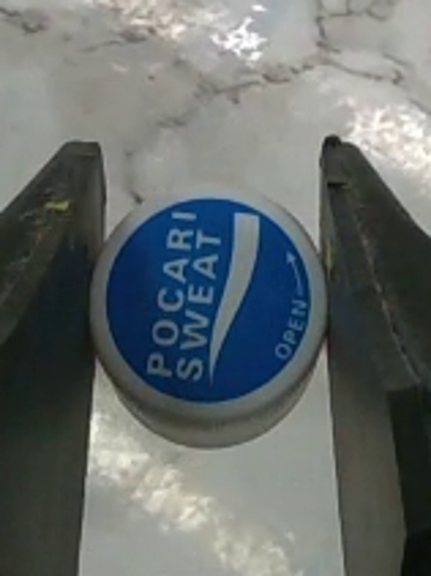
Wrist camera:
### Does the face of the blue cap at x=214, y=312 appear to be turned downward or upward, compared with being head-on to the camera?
up

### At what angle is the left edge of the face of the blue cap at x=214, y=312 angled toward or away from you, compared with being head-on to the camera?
toward by 2°

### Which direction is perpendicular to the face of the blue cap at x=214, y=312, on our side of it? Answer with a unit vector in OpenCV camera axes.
[0.03, -0.24, -0.97]

